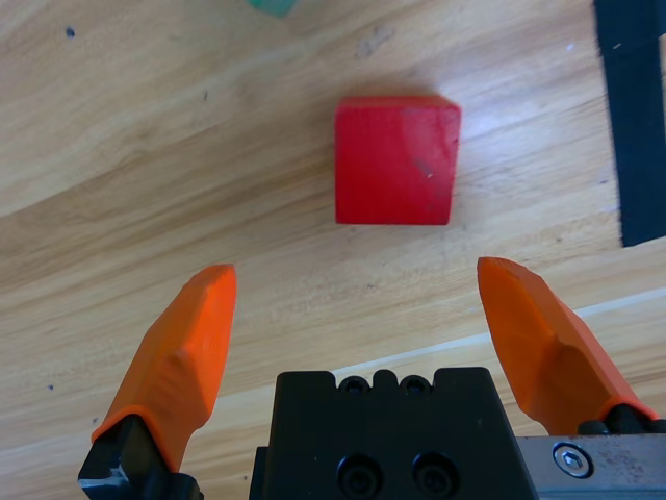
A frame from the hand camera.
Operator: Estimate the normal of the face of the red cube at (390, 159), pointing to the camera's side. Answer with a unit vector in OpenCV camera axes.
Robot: [-0.07, 0.44, -0.90]
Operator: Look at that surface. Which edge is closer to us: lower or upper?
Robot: Upper.
